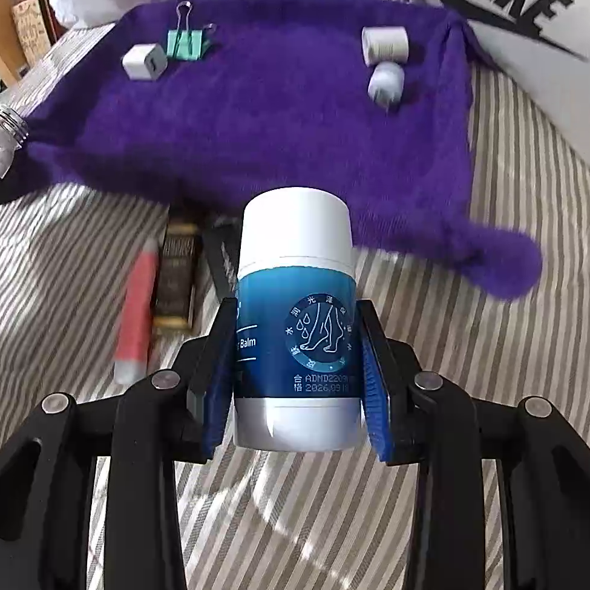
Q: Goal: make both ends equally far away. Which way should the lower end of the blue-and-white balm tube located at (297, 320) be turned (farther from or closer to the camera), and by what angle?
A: turn it farther from the camera by 10°
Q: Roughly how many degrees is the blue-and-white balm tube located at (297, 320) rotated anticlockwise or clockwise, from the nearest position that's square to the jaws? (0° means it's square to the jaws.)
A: anticlockwise by 2°
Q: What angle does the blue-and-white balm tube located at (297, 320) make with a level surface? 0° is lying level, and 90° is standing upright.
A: 7°
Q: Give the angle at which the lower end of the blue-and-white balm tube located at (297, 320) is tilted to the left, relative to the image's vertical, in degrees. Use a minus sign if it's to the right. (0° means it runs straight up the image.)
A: -1
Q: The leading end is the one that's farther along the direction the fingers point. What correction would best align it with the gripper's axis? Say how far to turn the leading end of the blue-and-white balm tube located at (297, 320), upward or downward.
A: turn it downward by 50°
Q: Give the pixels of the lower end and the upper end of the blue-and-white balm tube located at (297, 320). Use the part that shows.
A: (299, 452) and (294, 188)
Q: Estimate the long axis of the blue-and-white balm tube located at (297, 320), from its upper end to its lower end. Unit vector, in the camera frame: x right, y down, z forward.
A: (0.02, 0.98, -0.21)
